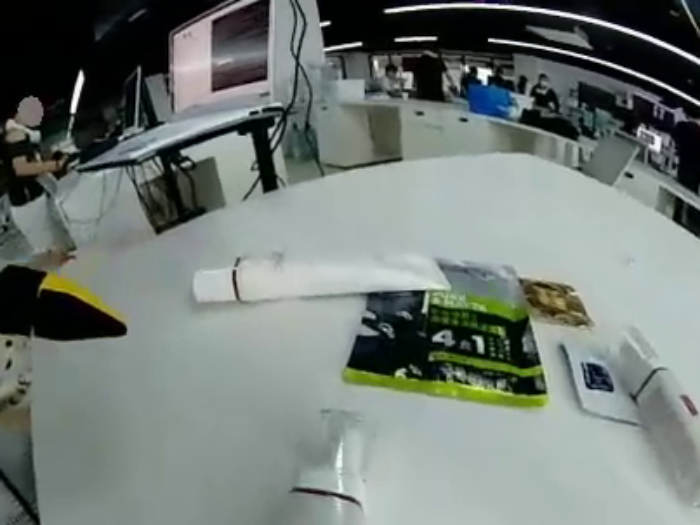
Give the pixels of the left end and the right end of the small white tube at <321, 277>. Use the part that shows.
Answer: <193, 290> and <448, 275>
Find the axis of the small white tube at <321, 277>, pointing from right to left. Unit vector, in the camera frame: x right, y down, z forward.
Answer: (-0.99, 0.05, -0.13)
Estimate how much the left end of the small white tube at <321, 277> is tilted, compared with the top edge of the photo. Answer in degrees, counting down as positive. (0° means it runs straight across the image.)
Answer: 3
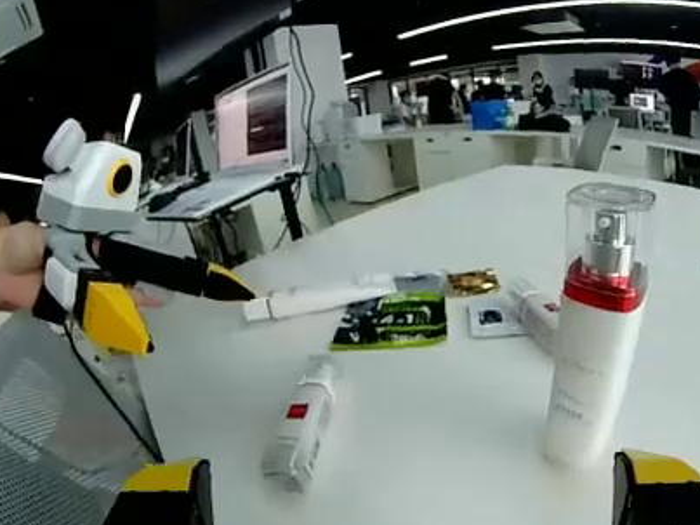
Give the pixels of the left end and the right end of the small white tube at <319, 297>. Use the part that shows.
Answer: <243, 312> and <395, 282>
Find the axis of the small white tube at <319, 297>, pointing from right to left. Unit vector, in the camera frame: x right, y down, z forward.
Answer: (-0.98, 0.18, -0.04)
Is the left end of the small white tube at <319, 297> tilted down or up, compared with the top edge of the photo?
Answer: Down.
